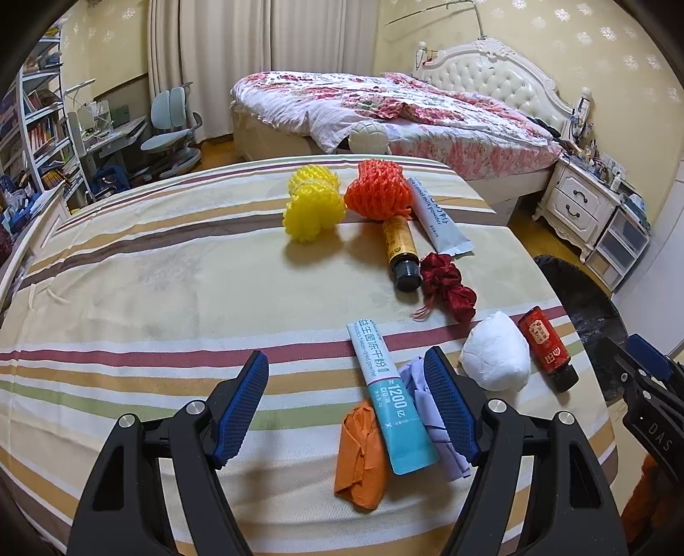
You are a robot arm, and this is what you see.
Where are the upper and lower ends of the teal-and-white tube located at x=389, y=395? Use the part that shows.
x=360, y=320 and x=417, y=470
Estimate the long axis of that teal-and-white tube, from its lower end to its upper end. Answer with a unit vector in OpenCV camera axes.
[-0.21, -0.57, 0.79]
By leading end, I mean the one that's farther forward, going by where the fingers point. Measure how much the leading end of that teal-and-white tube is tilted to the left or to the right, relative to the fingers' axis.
14 deg left.
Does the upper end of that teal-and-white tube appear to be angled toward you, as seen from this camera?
No.
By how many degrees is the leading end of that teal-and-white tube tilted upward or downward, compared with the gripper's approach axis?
23 deg up.
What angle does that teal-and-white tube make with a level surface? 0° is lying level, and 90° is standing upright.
11 deg.
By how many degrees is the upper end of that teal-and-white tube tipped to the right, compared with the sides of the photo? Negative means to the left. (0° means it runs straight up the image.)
-21
